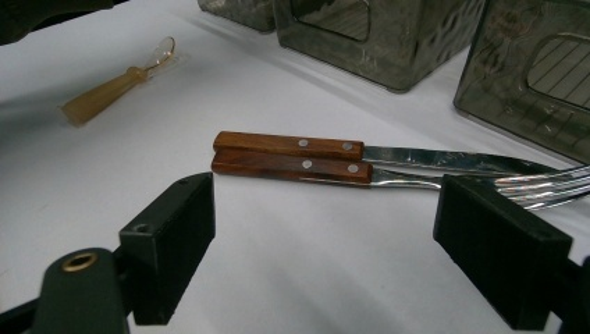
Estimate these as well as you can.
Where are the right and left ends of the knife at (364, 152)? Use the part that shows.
(554, 171) and (214, 138)
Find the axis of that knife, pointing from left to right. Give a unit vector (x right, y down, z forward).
[0.98, 0.11, -0.19]
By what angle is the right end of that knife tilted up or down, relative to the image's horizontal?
Down by 6 deg.
